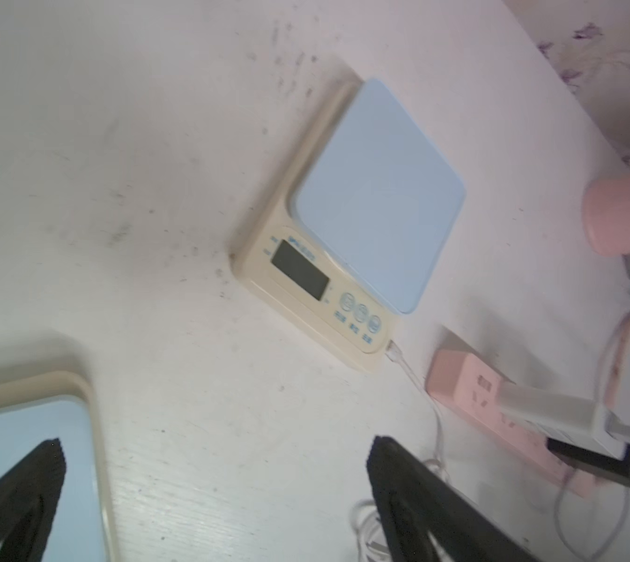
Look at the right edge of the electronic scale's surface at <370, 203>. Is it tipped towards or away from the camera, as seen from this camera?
away
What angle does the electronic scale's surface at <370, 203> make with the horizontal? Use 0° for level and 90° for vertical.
1 degree
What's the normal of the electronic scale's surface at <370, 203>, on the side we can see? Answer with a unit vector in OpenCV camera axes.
(0.59, -0.01, -0.81)
